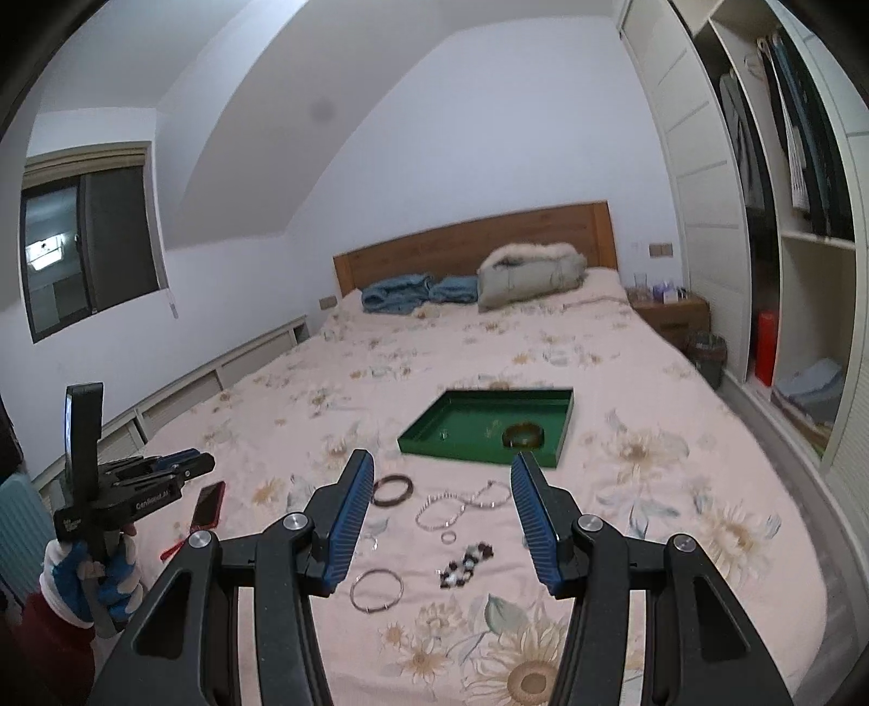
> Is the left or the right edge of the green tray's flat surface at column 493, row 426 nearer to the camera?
right
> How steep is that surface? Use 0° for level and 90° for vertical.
0 degrees
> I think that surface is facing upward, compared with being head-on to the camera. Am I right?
yes
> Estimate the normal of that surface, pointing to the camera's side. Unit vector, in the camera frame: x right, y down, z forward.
[-0.22, -0.93, -0.30]
